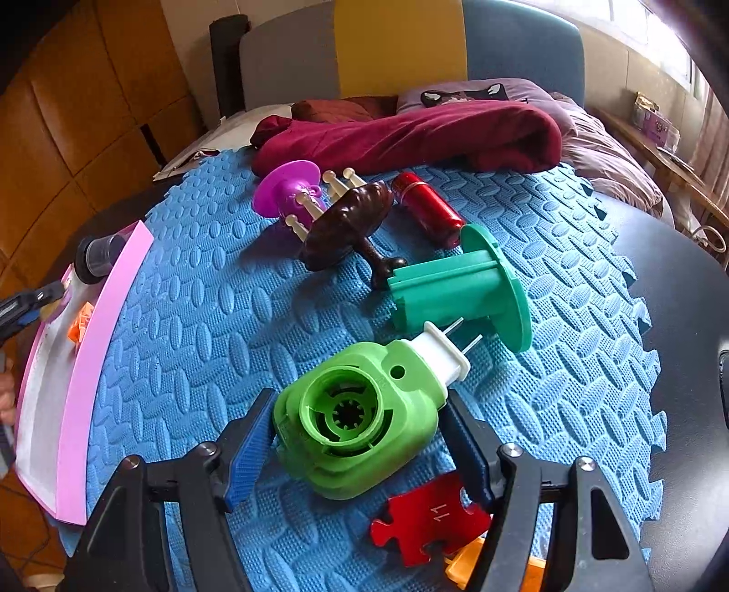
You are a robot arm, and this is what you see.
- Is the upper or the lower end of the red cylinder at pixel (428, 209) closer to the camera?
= lower
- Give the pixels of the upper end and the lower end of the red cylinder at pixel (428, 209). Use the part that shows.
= (397, 175) and (457, 245)
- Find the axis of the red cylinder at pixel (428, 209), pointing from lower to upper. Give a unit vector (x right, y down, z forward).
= x=-0.39, y=-0.78, z=0.48
